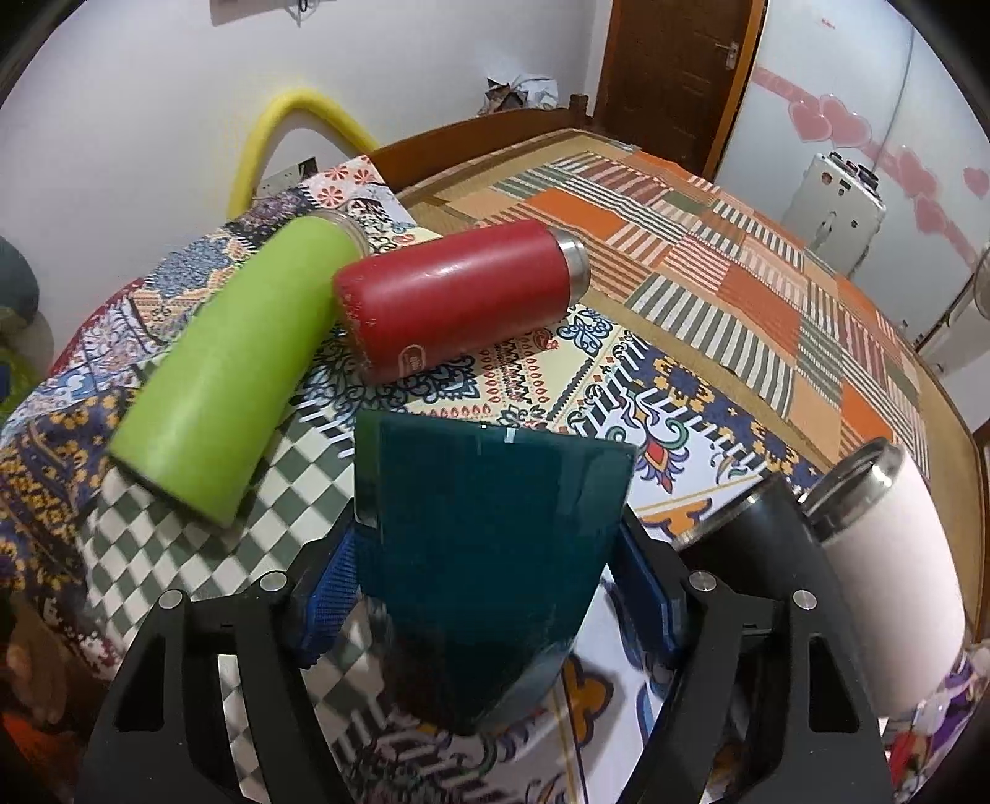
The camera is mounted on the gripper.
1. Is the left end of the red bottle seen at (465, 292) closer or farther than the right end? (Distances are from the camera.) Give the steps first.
Ends: left (347, 339); right (587, 254)
Axis, right to left (right, down, forward): x=-0.87, y=0.40, z=-0.29
Result: closer
